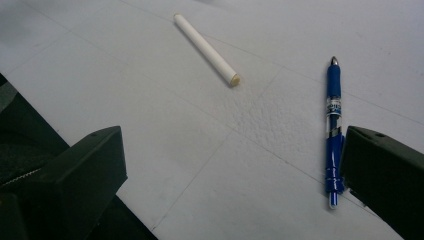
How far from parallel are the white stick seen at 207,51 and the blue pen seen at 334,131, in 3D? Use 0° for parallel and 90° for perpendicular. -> 45°
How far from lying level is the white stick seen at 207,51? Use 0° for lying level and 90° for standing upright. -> 2°
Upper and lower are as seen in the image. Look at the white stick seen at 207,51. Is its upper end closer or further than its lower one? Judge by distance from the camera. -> Further
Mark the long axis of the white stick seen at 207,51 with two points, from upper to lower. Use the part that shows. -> 174,15 and 238,83
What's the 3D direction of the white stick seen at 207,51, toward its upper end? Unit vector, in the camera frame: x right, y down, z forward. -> [-0.49, -0.70, 0.52]
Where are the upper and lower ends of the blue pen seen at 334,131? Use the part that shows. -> 333,57 and 333,208
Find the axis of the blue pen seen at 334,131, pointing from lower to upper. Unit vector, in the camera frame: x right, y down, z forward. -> [0.24, -0.87, 0.43]
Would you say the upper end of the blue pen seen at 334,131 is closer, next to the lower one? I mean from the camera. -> Nope
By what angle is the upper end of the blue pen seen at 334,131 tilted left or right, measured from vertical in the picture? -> 0°
